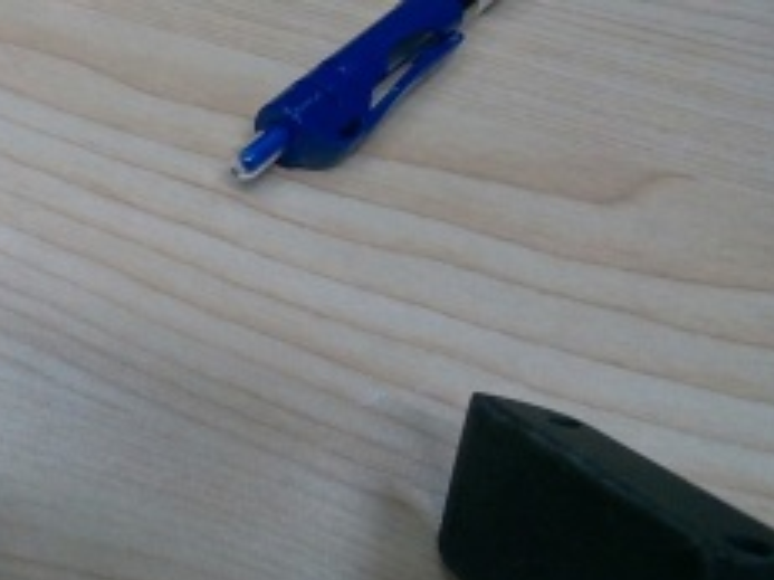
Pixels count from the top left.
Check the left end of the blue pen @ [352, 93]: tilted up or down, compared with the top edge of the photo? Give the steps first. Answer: Ends: left [232, 170]; right [493, 0]
Result: Down.
